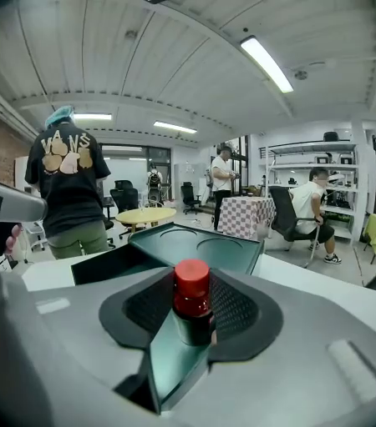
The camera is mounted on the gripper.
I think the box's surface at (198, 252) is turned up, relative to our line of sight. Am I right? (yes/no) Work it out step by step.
Normal (right, down, forward): x=-0.06, y=-0.96, z=-0.27
Result: yes

